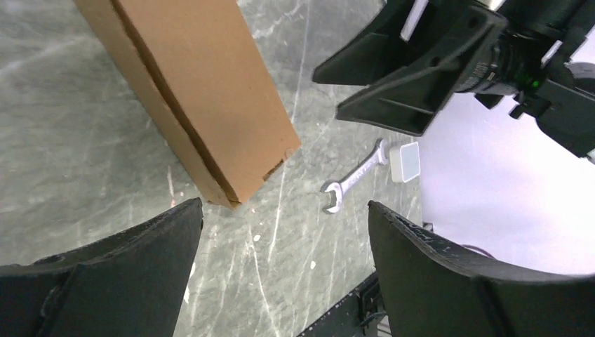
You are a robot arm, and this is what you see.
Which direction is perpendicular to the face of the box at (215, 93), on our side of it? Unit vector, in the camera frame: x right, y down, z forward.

x=0.76, y=-0.04, z=-0.65

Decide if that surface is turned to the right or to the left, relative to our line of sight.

right

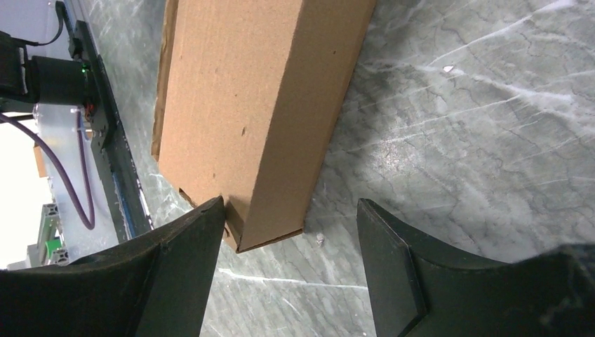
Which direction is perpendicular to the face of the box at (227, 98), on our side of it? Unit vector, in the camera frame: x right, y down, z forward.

x=-0.66, y=0.09, z=-0.74

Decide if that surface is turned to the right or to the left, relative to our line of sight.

left

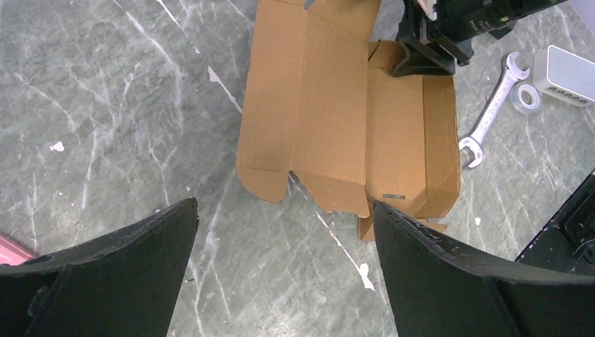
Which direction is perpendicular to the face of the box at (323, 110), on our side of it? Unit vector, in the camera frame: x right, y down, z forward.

x=0.39, y=-0.20, z=-0.90

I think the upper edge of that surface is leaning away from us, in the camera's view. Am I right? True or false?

true

